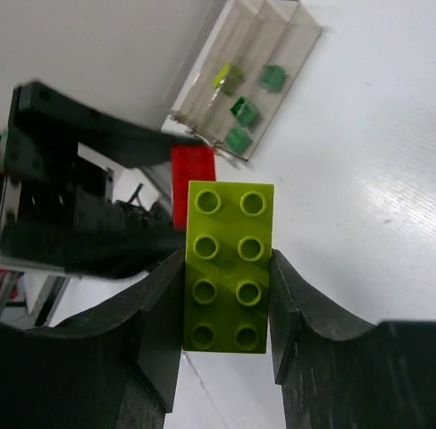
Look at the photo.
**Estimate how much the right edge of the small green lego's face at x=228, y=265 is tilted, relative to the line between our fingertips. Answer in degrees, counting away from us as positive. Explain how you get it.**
Normal (right, down, forward): (-0.02, -0.07, -1.00)
Line between the fingertips: (1.00, 0.00, -0.08)
Result: 3

